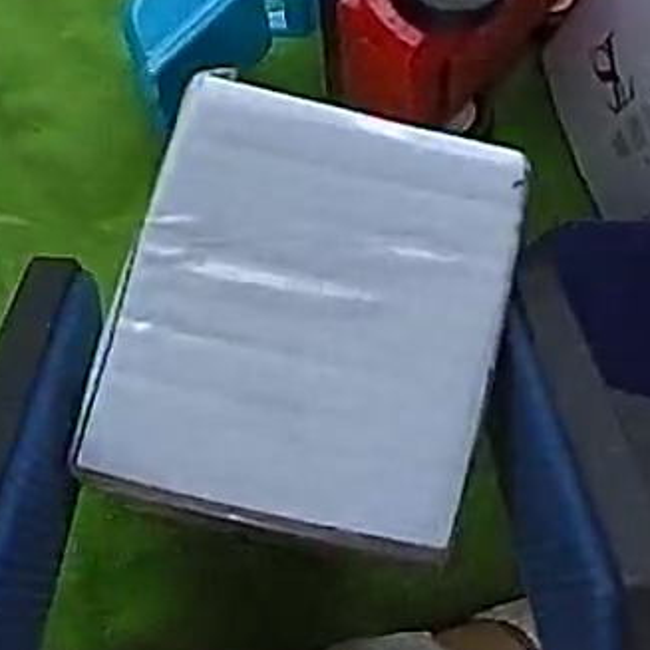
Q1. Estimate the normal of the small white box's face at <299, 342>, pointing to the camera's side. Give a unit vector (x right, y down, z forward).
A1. (0.11, -0.20, -0.97)

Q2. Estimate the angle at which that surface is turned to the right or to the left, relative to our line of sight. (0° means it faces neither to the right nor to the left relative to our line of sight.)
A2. Right by 5°.

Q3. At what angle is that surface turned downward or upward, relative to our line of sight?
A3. Up by 11°.

